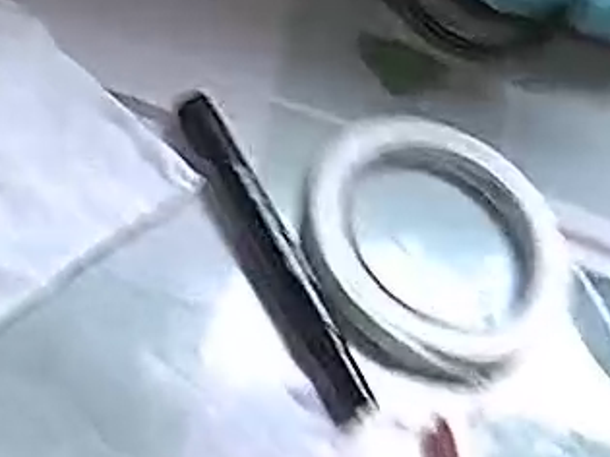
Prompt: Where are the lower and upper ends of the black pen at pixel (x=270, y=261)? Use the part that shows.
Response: (x=354, y=424) and (x=181, y=100)

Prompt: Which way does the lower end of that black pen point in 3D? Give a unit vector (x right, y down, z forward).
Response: (0.46, 0.83, -0.31)

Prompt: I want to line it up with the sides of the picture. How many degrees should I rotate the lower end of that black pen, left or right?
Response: turn it 28° left

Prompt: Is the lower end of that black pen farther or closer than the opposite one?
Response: closer

